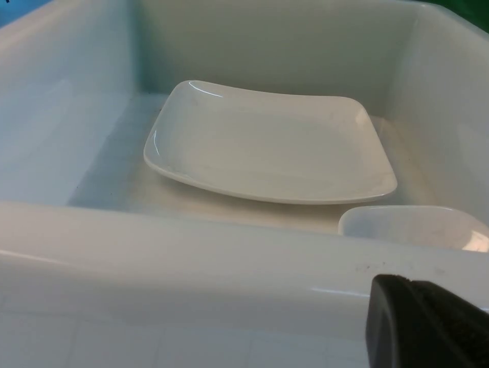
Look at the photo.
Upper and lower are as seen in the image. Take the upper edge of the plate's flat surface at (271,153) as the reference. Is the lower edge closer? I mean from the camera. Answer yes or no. yes
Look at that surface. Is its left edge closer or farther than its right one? closer
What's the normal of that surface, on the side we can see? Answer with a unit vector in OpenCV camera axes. [0.11, -0.80, -0.58]
